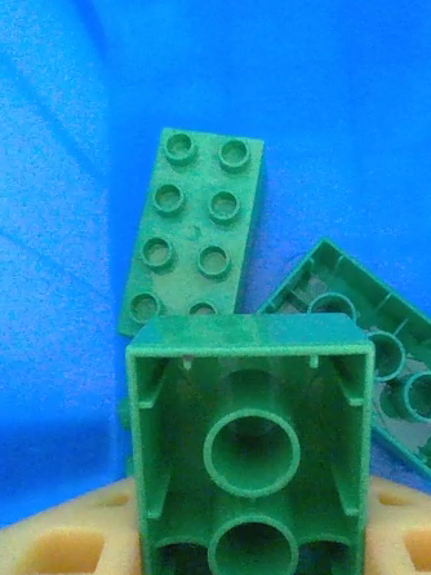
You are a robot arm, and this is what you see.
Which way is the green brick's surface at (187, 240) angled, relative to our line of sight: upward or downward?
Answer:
up
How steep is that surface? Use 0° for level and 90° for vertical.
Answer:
3 degrees
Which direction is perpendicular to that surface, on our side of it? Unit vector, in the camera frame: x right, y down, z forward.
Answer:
x=-0.08, y=-0.25, z=-0.96
